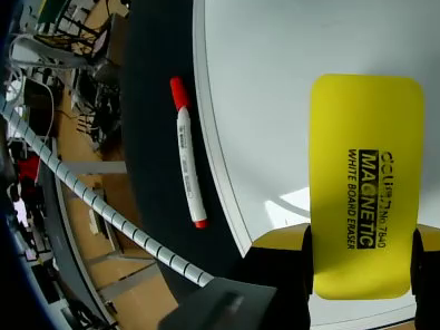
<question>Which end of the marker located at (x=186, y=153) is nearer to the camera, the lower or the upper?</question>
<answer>Lower</answer>
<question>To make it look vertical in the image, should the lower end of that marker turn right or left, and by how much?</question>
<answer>Turn it 8° left</answer>
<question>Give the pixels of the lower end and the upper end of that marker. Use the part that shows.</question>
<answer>(x=202, y=228) and (x=181, y=76)</answer>
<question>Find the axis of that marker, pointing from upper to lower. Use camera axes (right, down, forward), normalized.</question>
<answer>[0.17, 0.98, -0.07]</answer>
